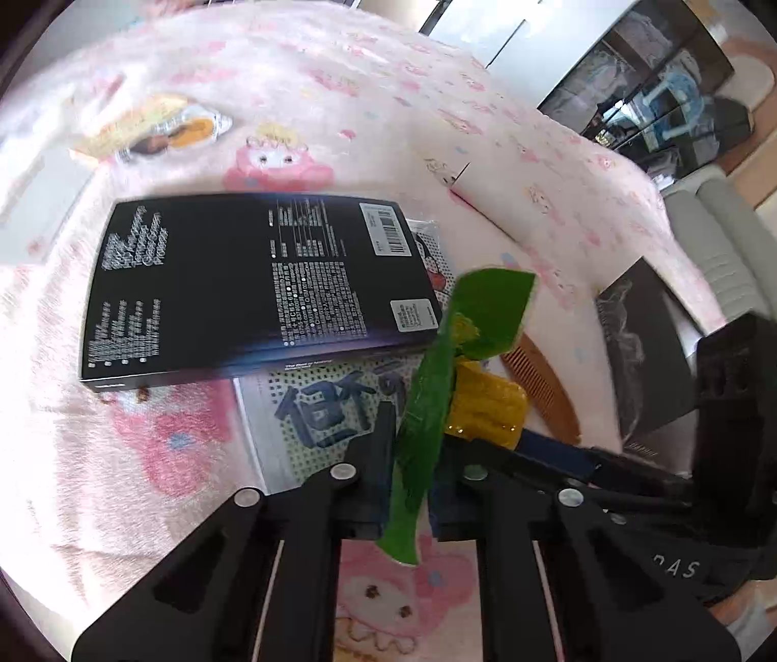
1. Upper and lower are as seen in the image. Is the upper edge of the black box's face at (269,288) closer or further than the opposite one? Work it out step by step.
Normal (right, down, forward): (0.43, -0.41, -0.80)
Result: Further
